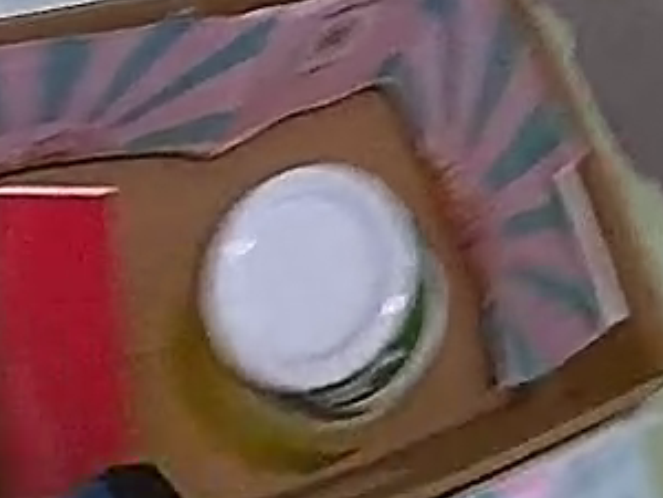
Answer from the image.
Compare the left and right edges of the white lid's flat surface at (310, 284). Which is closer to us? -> Right.
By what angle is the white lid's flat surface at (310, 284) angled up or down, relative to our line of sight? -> 13° up.
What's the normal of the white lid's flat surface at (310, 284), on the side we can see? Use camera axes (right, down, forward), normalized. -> [-0.16, -0.25, -0.95]
